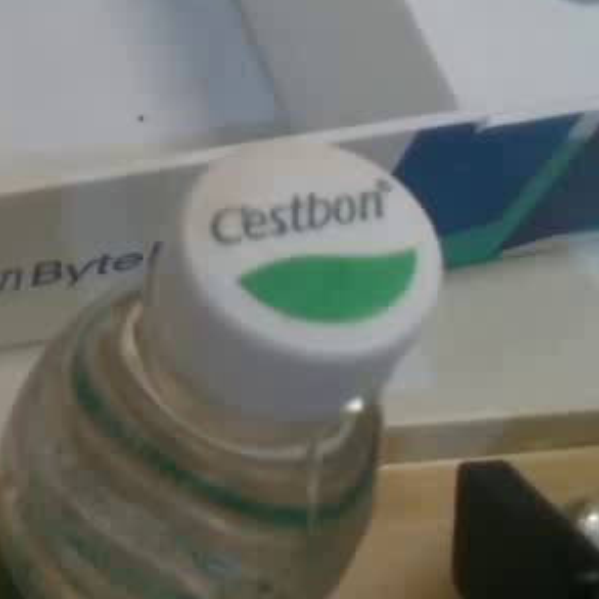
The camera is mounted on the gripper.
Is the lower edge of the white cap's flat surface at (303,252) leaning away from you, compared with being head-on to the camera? No.
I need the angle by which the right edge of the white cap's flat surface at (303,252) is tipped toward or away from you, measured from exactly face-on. 21 deg away.
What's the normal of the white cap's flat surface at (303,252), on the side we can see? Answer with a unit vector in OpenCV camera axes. [0.31, -0.45, -0.84]
